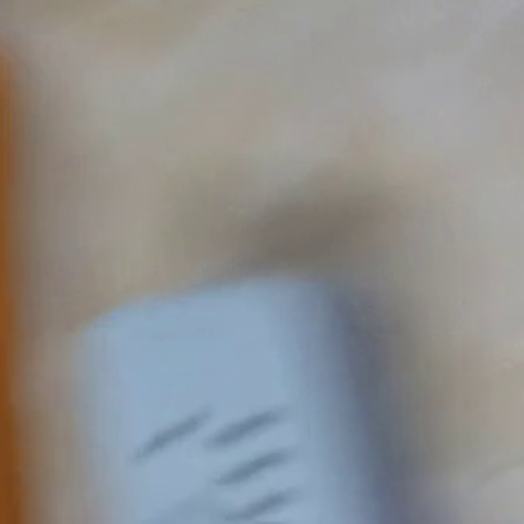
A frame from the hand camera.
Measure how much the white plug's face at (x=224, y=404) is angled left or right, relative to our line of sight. 34° left
